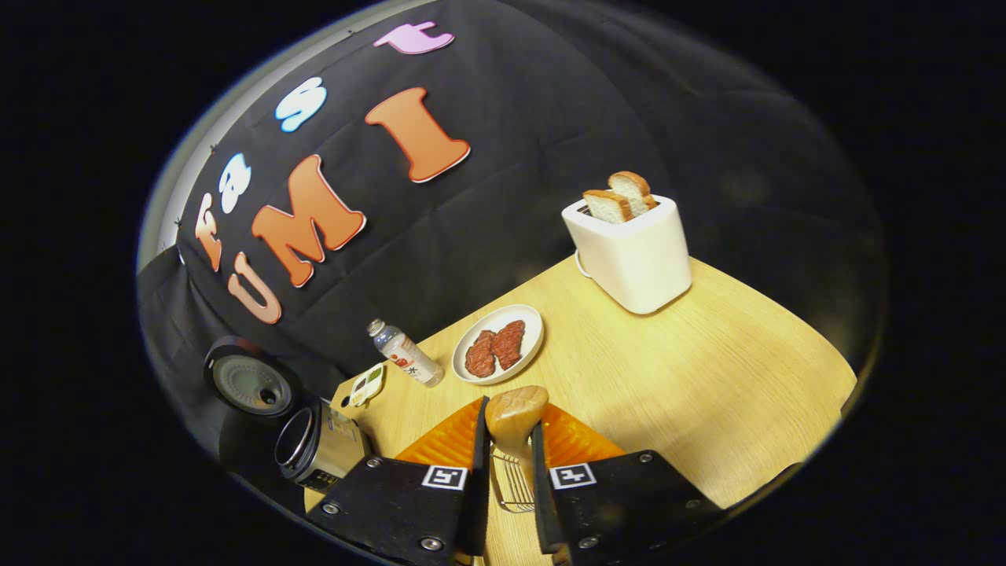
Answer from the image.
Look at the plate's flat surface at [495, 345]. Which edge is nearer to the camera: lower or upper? Lower.
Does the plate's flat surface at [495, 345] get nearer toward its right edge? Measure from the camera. Yes.
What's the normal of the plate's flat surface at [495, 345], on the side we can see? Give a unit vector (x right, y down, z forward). (-0.53, -0.73, -0.43)
